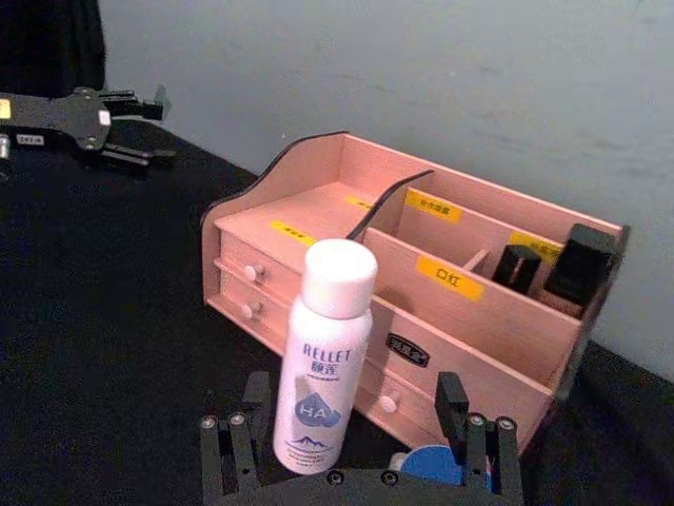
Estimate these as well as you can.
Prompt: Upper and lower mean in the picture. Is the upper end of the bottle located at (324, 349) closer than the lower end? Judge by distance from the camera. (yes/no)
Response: yes

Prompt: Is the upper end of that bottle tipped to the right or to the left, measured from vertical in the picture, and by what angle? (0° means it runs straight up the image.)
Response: right by 10 deg

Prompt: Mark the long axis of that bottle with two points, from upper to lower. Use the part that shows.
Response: (344, 239) and (301, 474)

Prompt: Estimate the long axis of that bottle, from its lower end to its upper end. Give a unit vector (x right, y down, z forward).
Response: (0.16, -0.89, -0.44)

